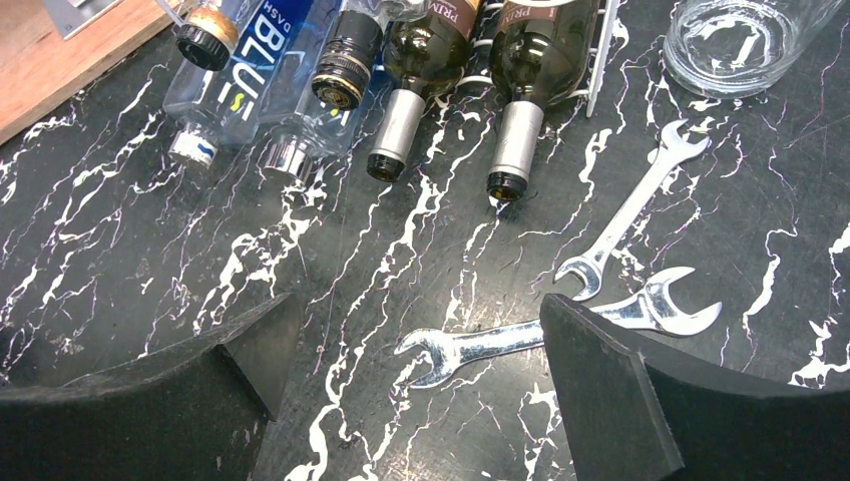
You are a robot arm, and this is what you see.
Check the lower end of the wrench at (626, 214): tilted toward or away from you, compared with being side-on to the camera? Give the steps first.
Ends: lower (566, 294); upper (694, 123)
Axis, upper to lower (right, down, forward): (-0.63, 0.76, -0.15)
Result: Toward me

